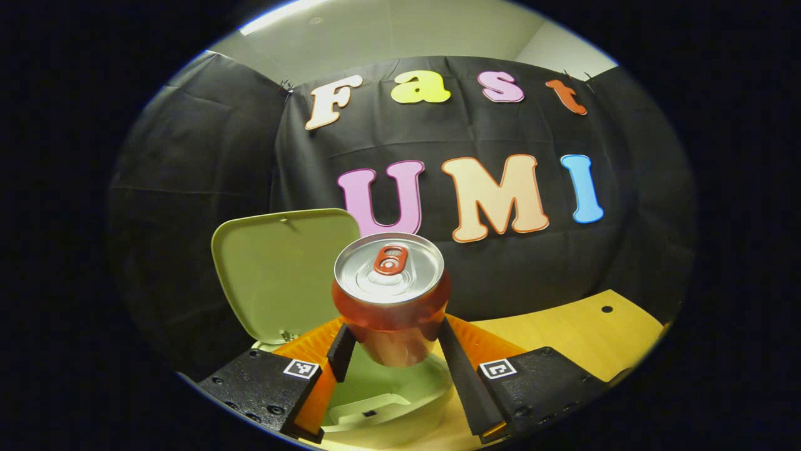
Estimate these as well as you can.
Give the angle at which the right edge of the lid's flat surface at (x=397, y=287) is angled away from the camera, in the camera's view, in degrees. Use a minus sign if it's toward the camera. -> -5
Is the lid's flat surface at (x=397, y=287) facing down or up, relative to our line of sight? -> Up.
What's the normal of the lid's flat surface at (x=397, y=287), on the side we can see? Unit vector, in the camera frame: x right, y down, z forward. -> (-0.06, -0.73, -0.68)
